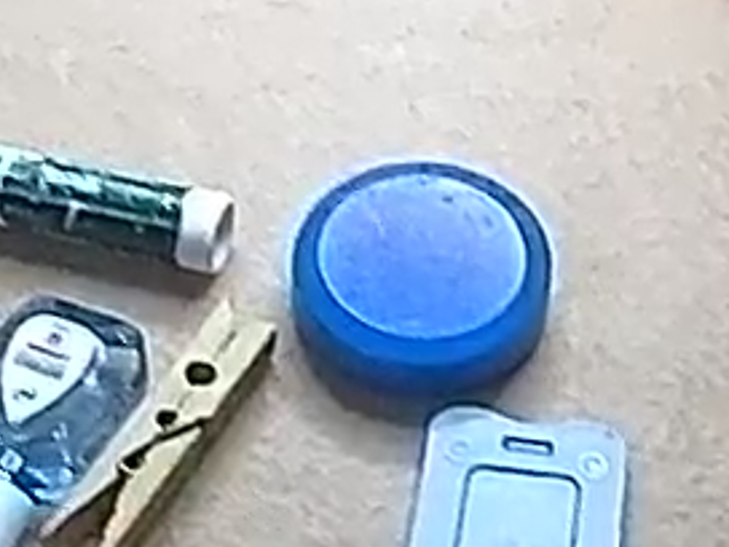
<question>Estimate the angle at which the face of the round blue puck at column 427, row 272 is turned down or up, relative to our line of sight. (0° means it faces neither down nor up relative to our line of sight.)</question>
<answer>up by 36°</answer>
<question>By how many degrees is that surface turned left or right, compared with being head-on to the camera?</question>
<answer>right by 2°</answer>
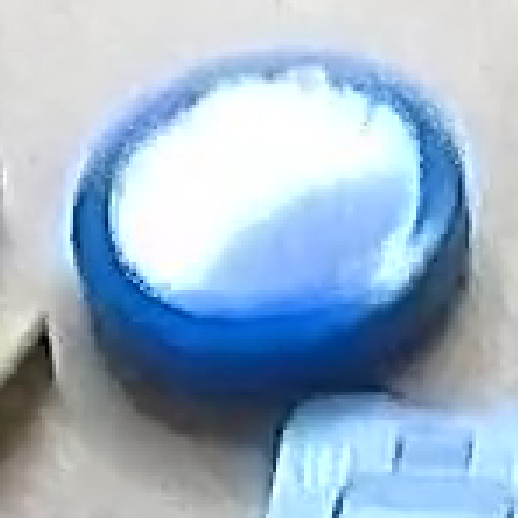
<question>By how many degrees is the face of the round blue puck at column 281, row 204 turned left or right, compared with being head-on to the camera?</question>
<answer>left by 11°</answer>
